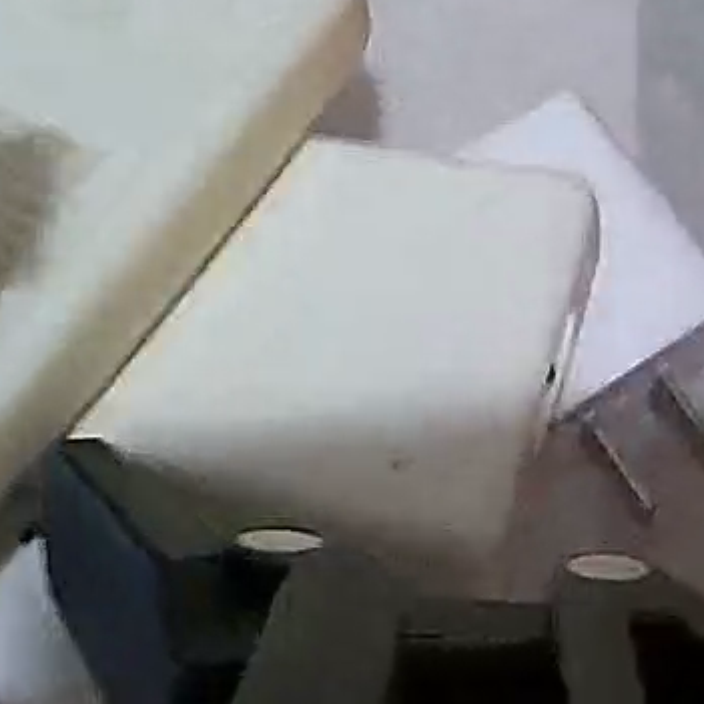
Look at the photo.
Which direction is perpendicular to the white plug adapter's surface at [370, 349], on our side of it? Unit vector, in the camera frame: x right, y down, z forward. x=-0.08, y=-0.46, z=-0.89
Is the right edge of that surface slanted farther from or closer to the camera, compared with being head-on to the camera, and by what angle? 5° closer
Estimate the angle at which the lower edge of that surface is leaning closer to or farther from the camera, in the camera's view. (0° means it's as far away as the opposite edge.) 27° closer
